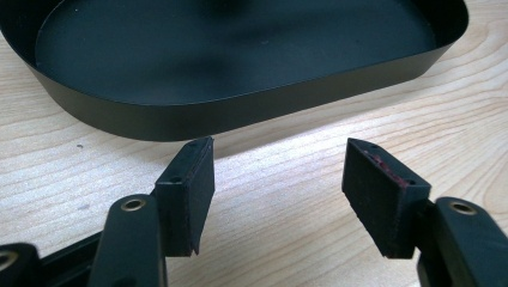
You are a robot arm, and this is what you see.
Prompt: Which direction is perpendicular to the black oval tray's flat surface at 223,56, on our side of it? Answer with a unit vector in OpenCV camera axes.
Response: [0.16, -0.48, -0.86]

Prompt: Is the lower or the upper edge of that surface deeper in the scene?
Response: The upper edge

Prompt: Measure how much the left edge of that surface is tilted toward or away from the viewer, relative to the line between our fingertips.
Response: 9 degrees toward the viewer

